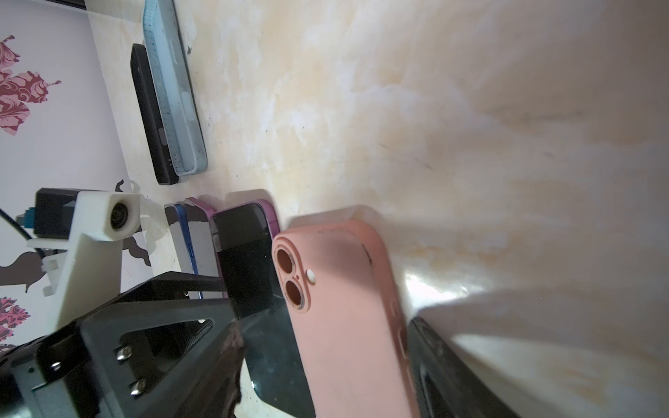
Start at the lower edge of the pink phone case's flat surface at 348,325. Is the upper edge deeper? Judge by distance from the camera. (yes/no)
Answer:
no
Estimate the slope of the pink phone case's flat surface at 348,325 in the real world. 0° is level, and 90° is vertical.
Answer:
2°
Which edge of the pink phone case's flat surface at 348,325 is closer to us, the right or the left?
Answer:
the right edge
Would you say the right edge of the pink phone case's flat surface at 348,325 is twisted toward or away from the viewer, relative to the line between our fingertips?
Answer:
toward the viewer
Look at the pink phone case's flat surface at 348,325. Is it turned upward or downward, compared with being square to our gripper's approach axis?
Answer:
upward
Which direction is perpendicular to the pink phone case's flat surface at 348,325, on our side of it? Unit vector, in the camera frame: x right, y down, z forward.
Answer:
x=-0.63, y=0.25, z=-0.74
